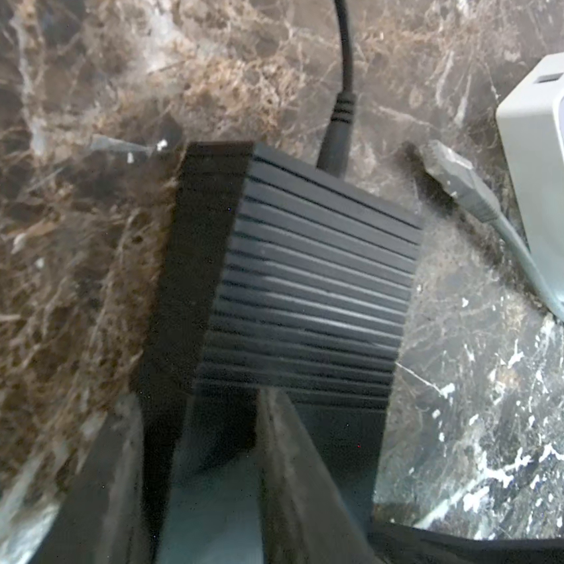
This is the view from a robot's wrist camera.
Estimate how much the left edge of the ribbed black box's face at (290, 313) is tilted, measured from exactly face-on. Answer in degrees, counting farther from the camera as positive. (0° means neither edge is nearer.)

-43

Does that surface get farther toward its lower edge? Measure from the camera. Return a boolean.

true

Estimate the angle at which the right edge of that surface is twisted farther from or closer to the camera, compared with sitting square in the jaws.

29° farther

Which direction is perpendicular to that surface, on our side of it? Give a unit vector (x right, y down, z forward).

[0.65, 0.19, -0.74]

